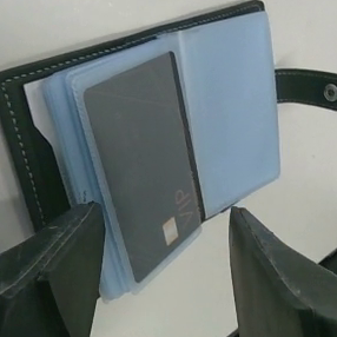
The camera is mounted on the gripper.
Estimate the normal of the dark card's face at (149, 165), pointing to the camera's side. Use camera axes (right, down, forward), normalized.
x=0.73, y=0.16, z=-0.66

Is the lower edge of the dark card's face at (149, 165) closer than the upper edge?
No

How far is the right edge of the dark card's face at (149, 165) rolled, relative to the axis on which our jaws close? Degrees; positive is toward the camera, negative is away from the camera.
-49

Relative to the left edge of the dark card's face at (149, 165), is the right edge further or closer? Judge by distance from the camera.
Further

